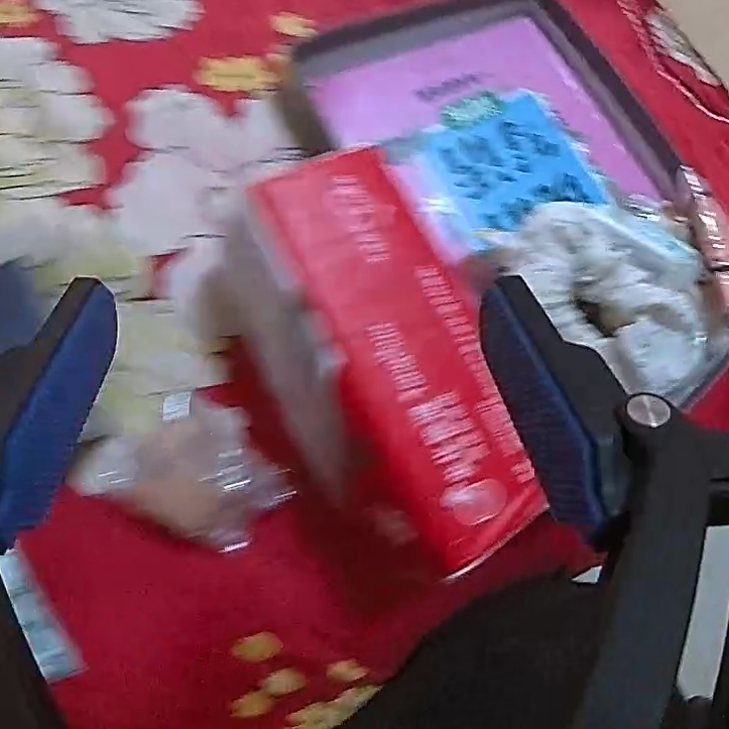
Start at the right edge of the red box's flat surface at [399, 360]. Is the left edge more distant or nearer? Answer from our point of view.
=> nearer
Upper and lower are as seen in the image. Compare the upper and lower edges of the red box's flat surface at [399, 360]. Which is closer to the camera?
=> the lower edge
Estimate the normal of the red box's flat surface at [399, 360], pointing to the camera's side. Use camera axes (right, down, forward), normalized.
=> [0.32, -0.20, -0.93]
